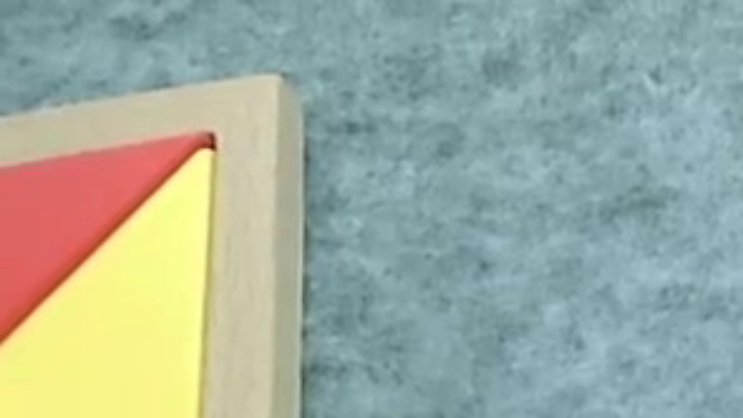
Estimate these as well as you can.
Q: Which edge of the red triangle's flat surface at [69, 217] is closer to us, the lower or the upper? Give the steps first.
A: Normal (right, down, forward): x=-0.37, y=-0.47, z=-0.80
Result: The lower edge.
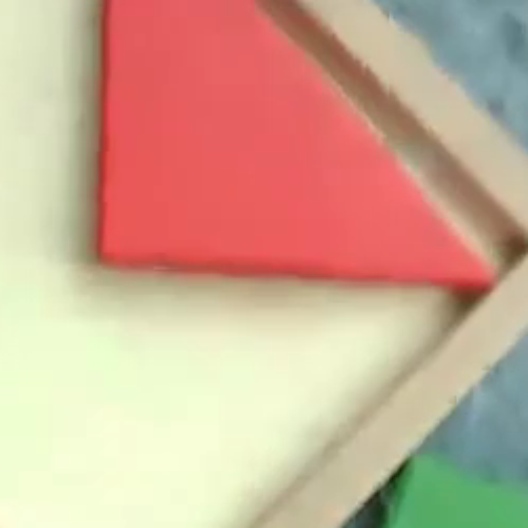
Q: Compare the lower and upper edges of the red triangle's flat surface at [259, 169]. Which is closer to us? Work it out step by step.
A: Normal (right, down, forward): x=0.13, y=-0.19, z=-0.97
Result: The lower edge.
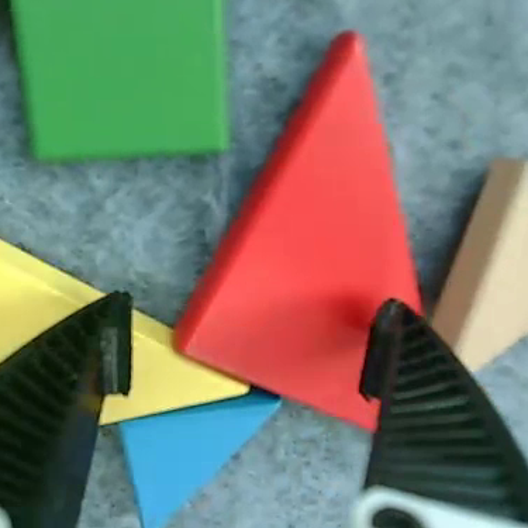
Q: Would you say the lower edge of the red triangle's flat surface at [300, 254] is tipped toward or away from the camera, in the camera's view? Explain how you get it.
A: Normal (right, down, forward): x=0.26, y=0.40, z=-0.88
Result: Away from the camera.
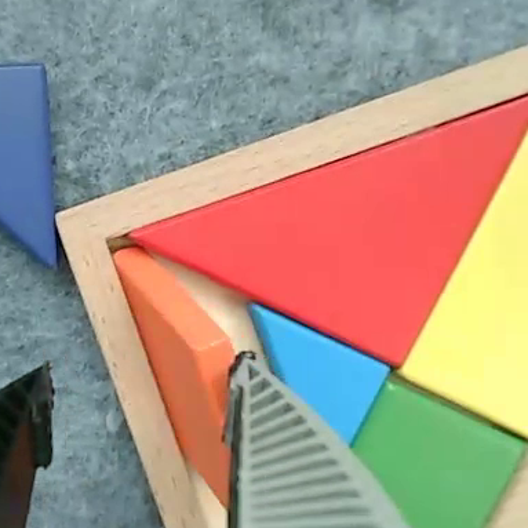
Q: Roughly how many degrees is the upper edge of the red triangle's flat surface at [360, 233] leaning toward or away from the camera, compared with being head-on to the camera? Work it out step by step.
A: Normal (right, down, forward): x=0.23, y=0.01, z=-0.97
Result: Away from the camera by 2 deg.
